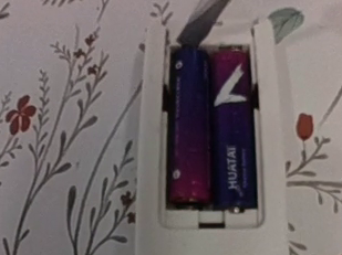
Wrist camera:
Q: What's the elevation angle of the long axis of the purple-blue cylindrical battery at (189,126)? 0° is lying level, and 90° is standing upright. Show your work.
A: Ends: lower (188,205); upper (191,47)
Axis, upper to lower (right, down, forward): [-0.03, 0.91, -0.42]
Up: [-0.25, -0.30, -0.92]
Result: 7°
